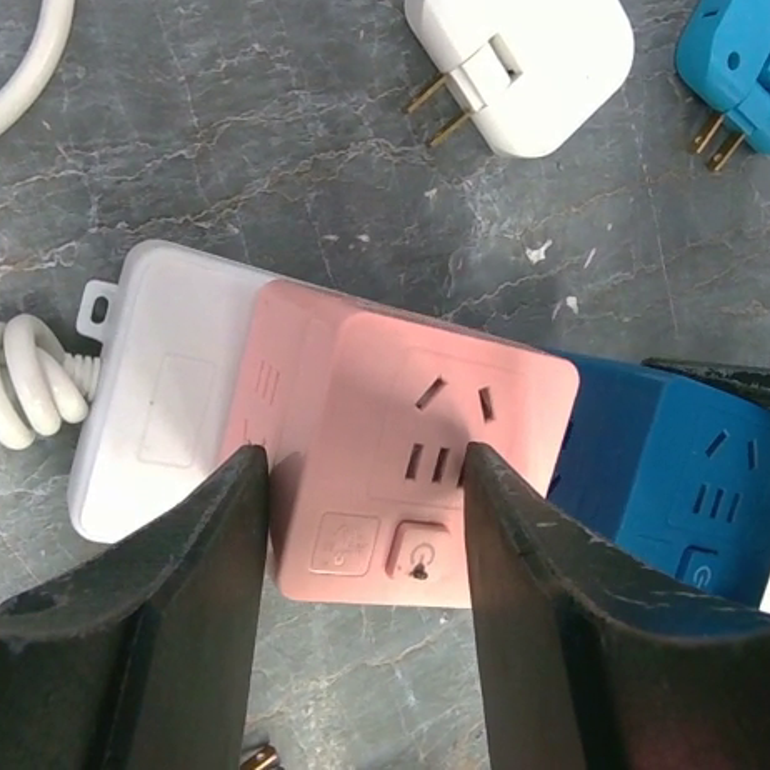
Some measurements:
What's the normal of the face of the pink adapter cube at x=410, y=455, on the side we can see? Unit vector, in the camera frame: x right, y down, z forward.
[0.40, 0.23, -0.89]
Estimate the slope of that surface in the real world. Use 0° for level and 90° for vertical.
3°
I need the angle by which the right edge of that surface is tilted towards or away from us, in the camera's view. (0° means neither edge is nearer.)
27° away
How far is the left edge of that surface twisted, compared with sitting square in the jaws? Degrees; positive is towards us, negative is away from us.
22
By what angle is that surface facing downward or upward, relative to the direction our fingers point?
37° up
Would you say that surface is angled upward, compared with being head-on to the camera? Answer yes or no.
no
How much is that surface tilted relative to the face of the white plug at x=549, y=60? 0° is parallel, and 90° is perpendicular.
5°
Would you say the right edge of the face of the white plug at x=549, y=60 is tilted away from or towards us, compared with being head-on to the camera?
away
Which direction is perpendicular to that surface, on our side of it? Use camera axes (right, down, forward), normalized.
[0.36, 0.30, -0.88]
